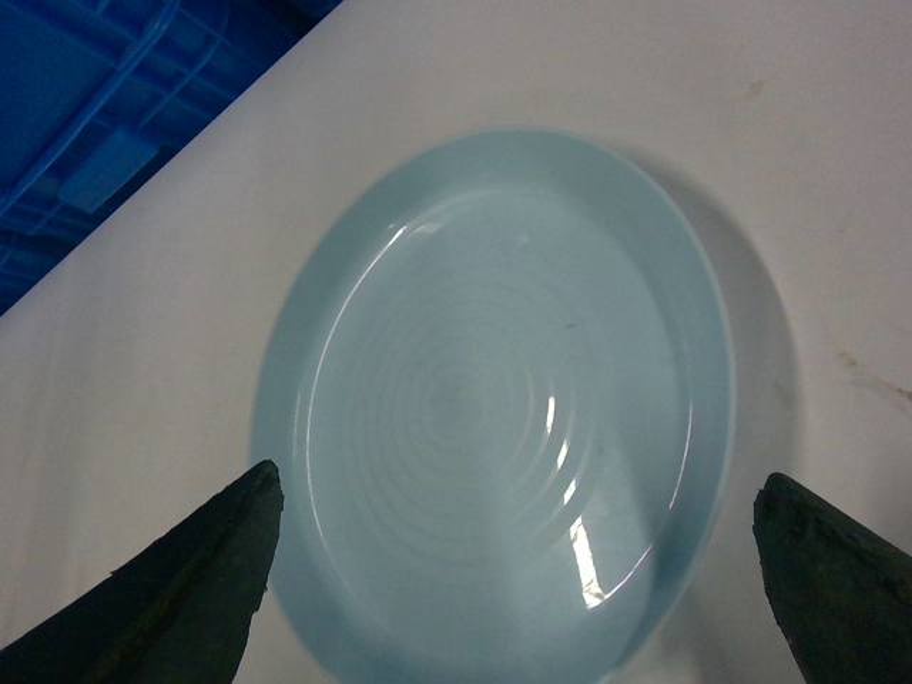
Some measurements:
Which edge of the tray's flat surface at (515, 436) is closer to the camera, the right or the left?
the right edge
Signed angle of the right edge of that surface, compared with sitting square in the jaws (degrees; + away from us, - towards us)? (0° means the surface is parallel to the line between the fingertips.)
-36
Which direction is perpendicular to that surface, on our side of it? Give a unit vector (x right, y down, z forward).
x=-0.60, y=-0.25, z=-0.76
